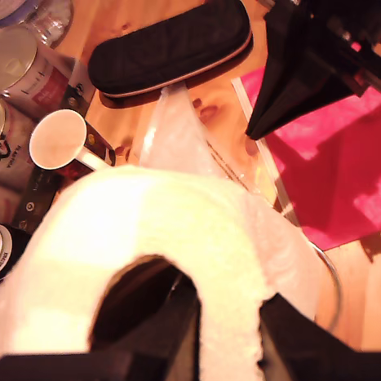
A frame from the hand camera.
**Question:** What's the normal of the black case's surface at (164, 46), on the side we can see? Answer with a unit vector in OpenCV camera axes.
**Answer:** (-0.31, -0.29, -0.90)

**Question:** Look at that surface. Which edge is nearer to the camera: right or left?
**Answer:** right

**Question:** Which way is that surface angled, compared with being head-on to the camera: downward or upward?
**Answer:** up

